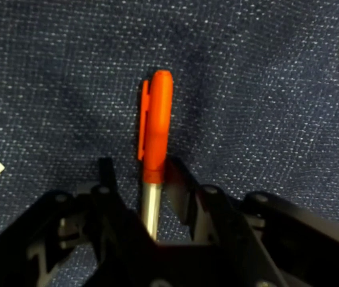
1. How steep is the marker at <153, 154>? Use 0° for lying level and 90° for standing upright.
2°
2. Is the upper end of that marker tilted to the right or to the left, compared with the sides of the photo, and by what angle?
3° right
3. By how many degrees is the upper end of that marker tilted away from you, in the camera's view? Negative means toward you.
-19
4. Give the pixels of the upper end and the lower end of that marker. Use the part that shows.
<158, 70> and <148, 238>
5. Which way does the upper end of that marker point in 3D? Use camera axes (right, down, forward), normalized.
[0.07, -0.96, -0.26]
